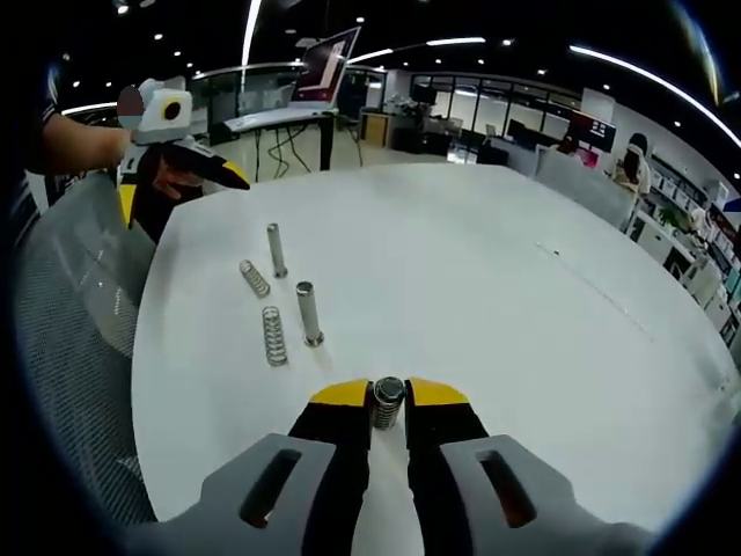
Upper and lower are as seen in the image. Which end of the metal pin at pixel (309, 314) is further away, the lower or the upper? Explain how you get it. Ends: lower (315, 346); upper (303, 281)
Axis, upper to lower (right, down, forward): [-0.05, 0.76, 0.65]
Result: the lower end
